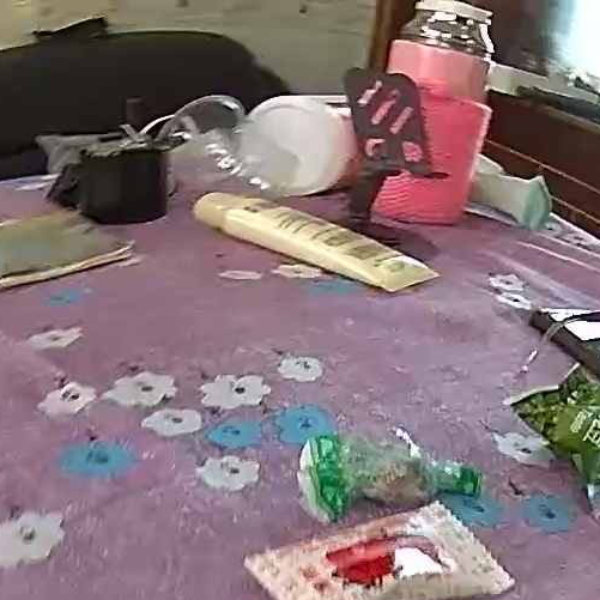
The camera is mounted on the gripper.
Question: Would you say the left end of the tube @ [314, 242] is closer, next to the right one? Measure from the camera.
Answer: nope

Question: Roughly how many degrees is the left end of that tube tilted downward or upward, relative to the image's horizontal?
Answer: 19 deg up

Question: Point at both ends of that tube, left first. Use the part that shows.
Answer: [193, 205] and [430, 289]

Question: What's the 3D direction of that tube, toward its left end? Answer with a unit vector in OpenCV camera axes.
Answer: [-0.82, -0.36, 0.44]

